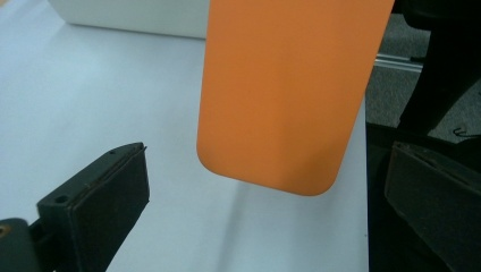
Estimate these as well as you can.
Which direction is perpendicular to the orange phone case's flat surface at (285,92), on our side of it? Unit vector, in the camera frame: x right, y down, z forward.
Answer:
x=-0.22, y=0.35, z=-0.91
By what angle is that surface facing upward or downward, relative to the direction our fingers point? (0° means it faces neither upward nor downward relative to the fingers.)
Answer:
4° downward
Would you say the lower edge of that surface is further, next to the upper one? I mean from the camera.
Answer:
yes
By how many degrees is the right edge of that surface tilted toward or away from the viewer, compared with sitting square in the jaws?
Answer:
13° toward the viewer
